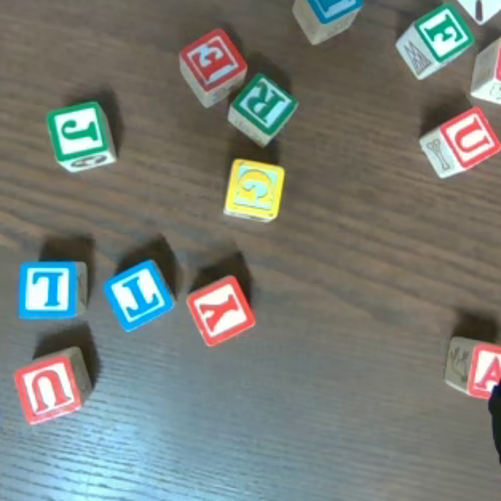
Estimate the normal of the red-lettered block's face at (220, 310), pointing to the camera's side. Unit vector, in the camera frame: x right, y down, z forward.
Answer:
x=0.09, y=-0.01, z=-1.00
